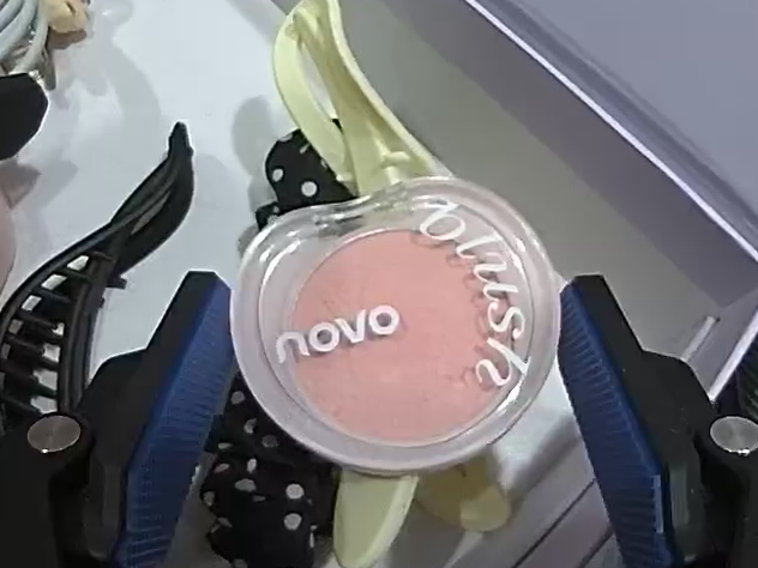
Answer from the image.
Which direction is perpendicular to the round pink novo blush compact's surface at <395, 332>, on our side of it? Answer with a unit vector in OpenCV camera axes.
(-0.08, -0.33, -0.94)
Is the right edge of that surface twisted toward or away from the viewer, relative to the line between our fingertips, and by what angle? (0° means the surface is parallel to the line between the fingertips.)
toward by 4 degrees
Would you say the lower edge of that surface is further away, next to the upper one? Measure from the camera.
no
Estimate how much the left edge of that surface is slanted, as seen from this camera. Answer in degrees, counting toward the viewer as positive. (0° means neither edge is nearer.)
-4
